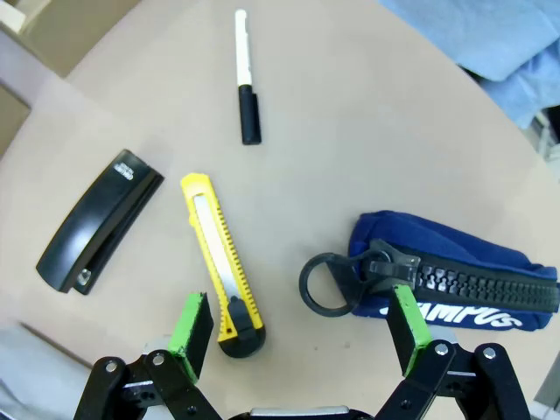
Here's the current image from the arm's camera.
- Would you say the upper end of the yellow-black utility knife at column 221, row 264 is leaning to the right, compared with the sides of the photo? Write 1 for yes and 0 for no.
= 0
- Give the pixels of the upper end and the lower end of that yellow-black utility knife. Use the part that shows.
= column 194, row 172 and column 253, row 354
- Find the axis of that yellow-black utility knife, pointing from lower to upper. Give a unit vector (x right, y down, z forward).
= (-0.31, -0.94, 0.12)
